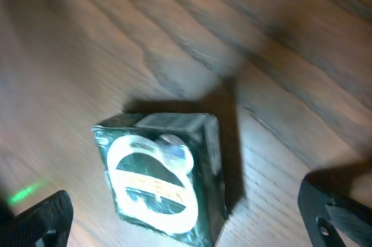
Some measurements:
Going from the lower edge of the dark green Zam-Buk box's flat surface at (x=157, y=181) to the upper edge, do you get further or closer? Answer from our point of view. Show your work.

Normal (right, down, forward): (-0.47, 0.34, -0.82)
Result: closer

